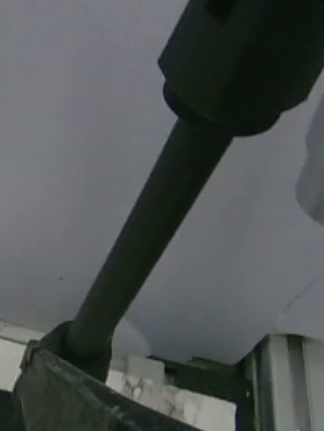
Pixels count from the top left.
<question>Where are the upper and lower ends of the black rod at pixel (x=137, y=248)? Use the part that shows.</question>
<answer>(x=210, y=124) and (x=71, y=361)</answer>
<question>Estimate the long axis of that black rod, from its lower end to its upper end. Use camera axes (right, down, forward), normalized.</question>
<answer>(0.34, -0.63, -0.70)</answer>
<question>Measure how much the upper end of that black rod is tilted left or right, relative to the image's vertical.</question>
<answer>30° right.</answer>
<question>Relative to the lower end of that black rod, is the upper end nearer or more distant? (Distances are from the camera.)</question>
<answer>Nearer.</answer>
